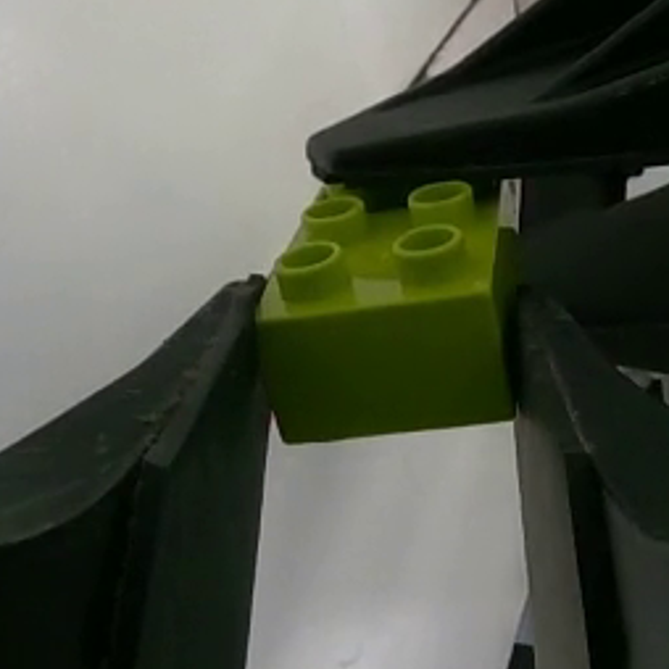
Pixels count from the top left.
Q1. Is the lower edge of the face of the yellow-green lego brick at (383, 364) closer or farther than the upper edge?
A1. Farther.

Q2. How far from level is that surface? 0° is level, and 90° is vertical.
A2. 74 degrees.

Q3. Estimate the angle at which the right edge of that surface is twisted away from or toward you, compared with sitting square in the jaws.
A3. 4 degrees toward.

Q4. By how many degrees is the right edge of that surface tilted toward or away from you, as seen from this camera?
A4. 7 degrees toward.

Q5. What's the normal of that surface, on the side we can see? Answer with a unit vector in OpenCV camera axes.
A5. (-0.15, 0.48, -0.86)

